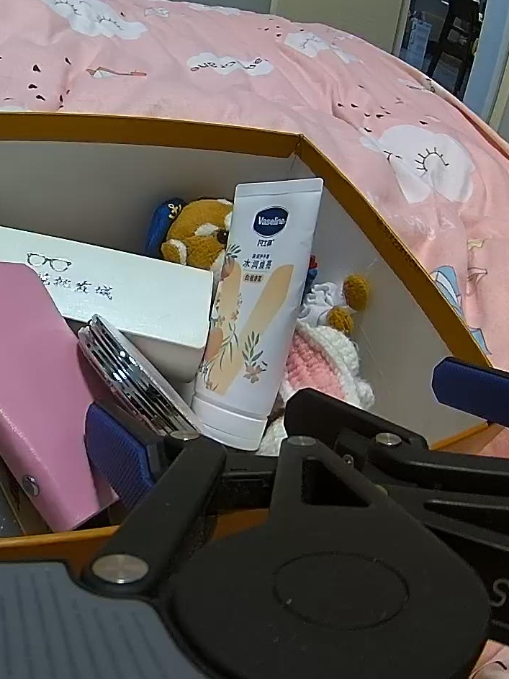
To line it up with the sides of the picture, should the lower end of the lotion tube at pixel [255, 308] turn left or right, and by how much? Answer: turn it 11° right
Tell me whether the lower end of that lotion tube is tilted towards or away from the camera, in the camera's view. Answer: towards the camera
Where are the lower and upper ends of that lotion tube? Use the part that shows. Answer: [222, 443] and [276, 169]
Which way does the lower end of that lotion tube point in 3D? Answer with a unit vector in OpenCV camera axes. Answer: [-0.21, 0.97, -0.11]
